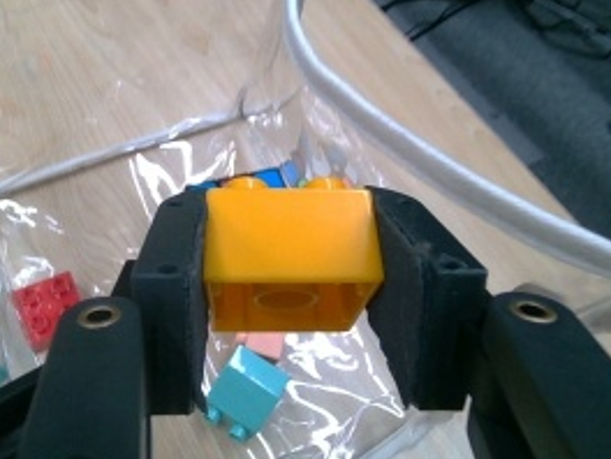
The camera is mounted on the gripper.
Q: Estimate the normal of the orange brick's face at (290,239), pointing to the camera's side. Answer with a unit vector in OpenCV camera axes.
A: (0.12, -0.39, -0.91)
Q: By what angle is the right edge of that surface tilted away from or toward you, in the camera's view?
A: 6 degrees away from me
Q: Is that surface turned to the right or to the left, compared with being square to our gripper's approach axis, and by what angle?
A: 0 degrees
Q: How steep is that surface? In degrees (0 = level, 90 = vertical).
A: 9 degrees
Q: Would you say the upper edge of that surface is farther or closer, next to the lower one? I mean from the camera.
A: farther
